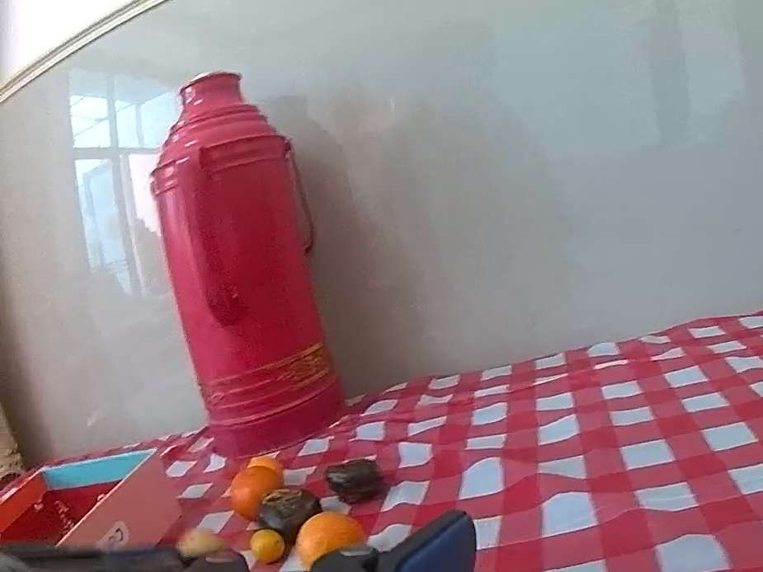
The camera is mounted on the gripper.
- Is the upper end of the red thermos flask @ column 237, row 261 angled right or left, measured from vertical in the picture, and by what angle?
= 11 deg left.
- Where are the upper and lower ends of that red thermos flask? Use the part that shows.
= column 213, row 73 and column 285, row 445
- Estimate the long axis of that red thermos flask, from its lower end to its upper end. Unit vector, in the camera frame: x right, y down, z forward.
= x=-0.21, y=-0.97, z=-0.10
